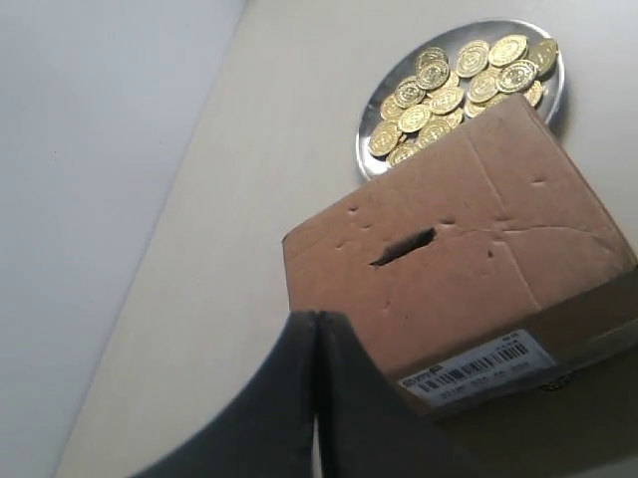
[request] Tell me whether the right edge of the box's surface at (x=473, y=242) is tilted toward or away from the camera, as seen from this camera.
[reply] toward
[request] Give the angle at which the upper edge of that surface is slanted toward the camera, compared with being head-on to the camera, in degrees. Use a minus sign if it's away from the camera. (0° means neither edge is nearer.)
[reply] -25
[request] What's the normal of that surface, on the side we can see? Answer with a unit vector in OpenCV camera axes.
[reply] [-0.59, -0.40, -0.70]
